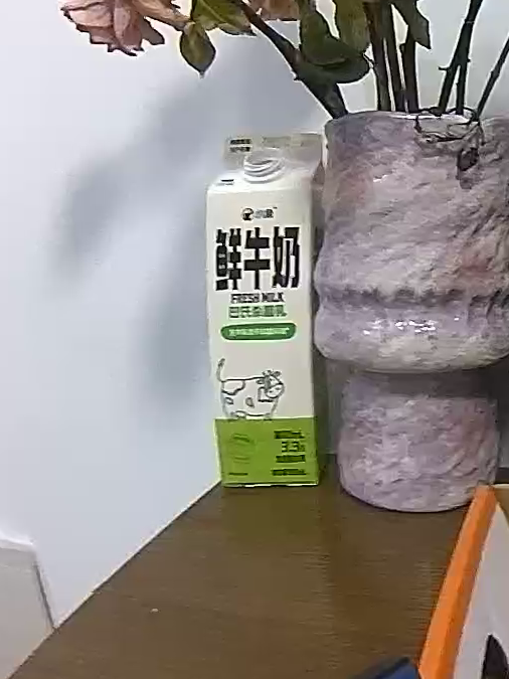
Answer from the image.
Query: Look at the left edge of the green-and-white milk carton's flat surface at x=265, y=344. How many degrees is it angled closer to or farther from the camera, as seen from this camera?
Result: 14° farther
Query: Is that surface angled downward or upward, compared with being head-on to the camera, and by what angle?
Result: 12° down
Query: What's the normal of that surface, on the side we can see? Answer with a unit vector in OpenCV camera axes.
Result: x=-0.26, y=0.20, z=-0.95
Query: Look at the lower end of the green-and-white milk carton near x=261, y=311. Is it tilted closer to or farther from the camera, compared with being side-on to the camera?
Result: farther
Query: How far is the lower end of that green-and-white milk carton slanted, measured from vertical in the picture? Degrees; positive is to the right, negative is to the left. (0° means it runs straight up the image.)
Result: 1
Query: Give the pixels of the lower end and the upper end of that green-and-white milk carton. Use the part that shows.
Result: x=272, y=489 and x=265, y=133
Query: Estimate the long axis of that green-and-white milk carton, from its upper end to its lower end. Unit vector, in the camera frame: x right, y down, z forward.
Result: x=0.06, y=0.98, z=0.18
